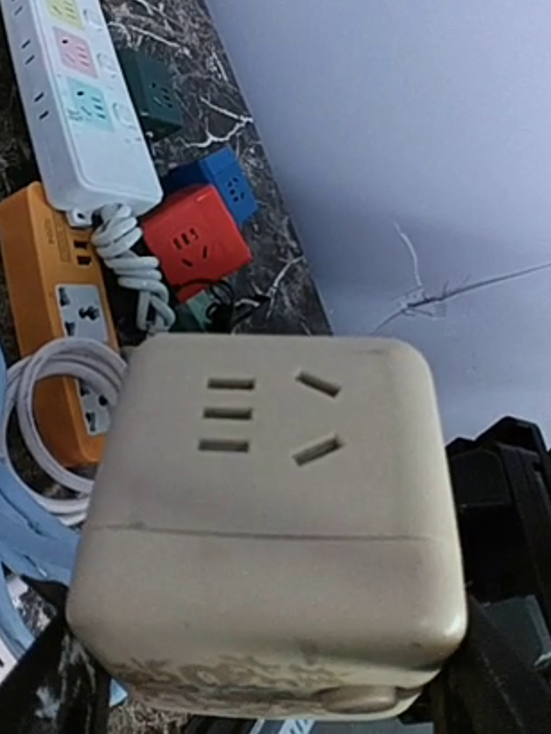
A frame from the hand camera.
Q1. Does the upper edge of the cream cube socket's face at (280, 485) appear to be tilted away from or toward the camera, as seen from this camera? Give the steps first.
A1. Normal (right, down, forward): x=0.00, y=-0.76, z=-0.65
Result: away

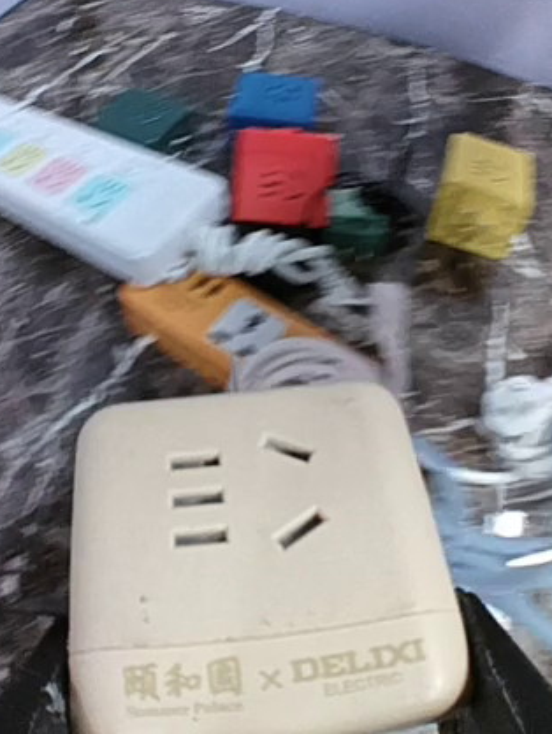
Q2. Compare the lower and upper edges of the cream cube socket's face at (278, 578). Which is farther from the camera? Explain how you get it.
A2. Normal (right, down, forward): x=0.00, y=-0.63, z=-0.78
Result: upper

